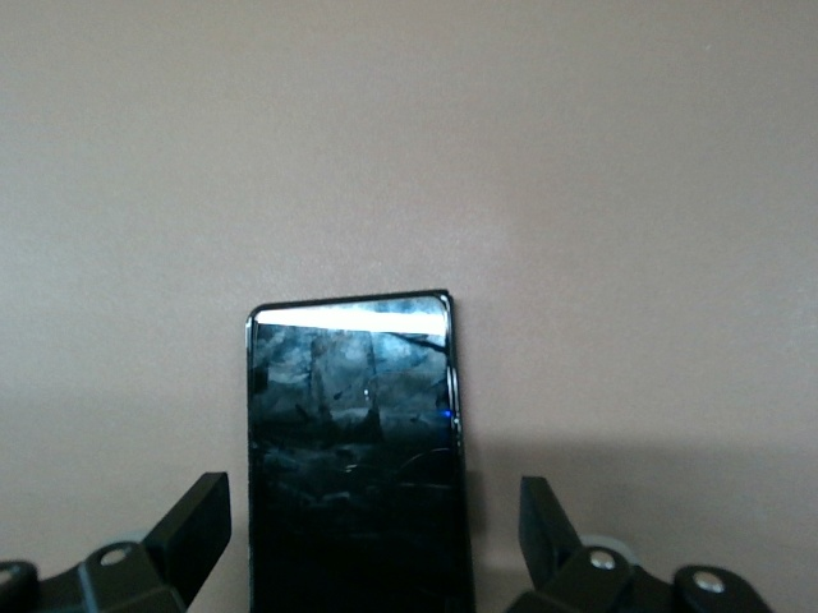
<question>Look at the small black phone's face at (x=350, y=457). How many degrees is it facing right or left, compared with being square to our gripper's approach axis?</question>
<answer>7° left.</answer>
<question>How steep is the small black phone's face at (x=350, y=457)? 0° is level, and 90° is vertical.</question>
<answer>1°.</answer>
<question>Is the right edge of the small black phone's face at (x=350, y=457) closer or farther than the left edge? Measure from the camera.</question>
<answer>Closer.</answer>
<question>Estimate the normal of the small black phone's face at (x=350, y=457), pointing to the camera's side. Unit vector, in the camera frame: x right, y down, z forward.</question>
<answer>[-0.12, -0.14, -0.98]</answer>
